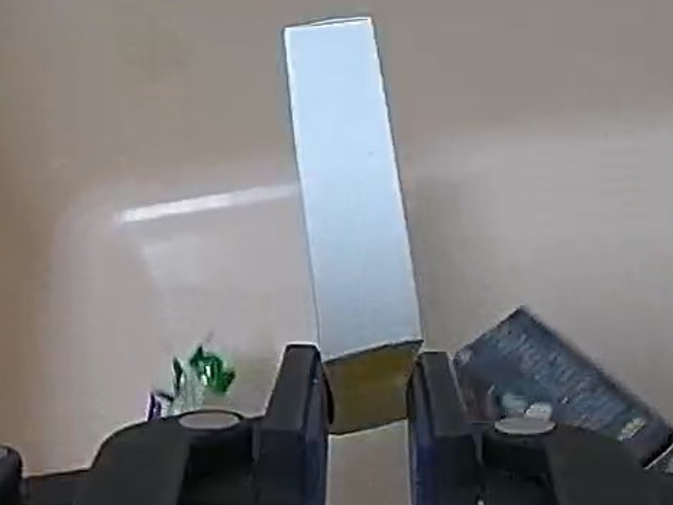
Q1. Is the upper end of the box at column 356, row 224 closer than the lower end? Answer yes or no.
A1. No

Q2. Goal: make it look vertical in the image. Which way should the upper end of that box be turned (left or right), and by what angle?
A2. Turn it right by 9 degrees

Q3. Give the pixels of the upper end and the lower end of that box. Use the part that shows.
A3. column 323, row 20 and column 389, row 427

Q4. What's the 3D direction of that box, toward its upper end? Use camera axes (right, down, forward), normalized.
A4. [-0.13, -0.86, 0.49]

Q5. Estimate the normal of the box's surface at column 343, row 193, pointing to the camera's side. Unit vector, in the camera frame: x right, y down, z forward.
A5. [-0.17, -0.48, -0.86]

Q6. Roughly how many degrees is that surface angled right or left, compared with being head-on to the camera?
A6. Left by 11 degrees

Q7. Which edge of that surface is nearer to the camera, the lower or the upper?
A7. Lower

